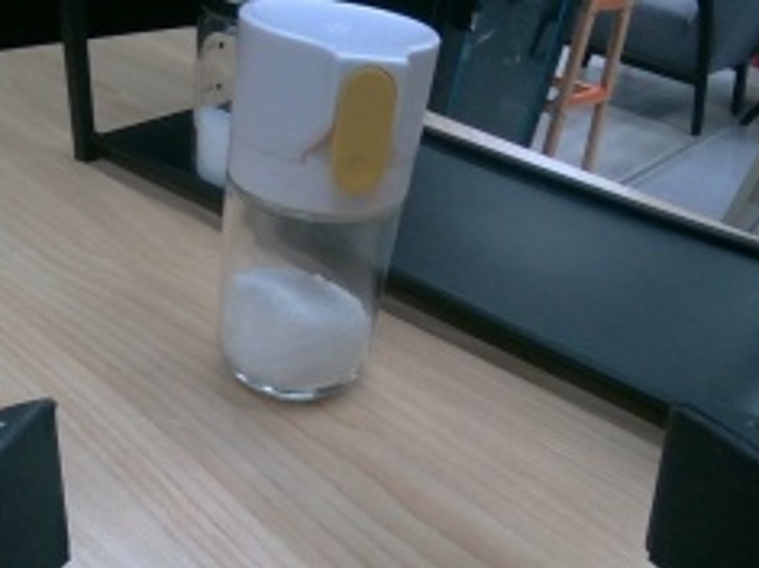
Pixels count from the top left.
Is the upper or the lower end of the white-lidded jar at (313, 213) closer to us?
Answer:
upper
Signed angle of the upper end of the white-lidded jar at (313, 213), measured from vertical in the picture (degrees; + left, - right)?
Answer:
-10
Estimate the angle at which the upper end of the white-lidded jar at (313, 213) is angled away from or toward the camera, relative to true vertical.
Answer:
toward by 6°
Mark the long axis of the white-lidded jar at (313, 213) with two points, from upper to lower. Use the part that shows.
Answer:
(349, 4) and (282, 398)
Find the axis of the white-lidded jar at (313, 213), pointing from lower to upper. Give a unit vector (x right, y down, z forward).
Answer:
[0.21, -0.78, -0.59]
